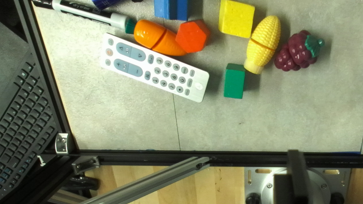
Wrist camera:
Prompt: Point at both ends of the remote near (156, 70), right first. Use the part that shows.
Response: (206, 89) and (99, 47)

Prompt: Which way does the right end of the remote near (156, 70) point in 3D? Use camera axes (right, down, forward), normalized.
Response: [0.93, 0.35, -0.15]

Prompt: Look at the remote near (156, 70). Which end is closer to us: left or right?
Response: The right end.

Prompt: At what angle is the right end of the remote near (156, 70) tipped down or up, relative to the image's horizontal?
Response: Down by 22°.

